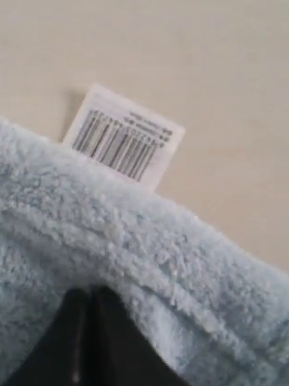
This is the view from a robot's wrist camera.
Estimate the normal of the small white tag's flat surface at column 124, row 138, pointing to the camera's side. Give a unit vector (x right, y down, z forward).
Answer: x=0.05, y=-0.05, z=-1.00
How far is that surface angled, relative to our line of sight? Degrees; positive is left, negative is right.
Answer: 0
